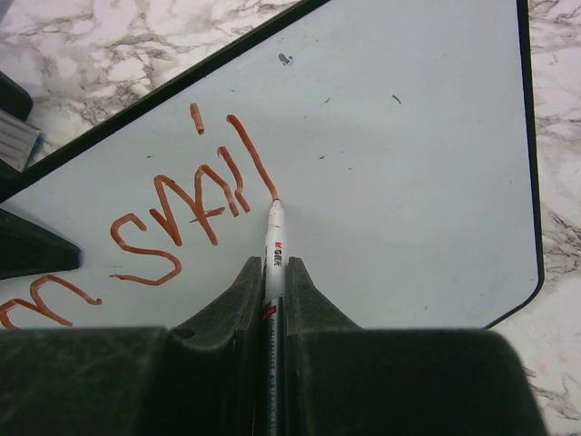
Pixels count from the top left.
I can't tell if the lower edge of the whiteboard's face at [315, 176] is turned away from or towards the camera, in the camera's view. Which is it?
Away
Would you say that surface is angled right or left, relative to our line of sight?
Right
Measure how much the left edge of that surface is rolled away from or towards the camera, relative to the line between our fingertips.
15 degrees towards
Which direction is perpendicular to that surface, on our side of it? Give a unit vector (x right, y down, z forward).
[0.25, 0.48, -0.84]
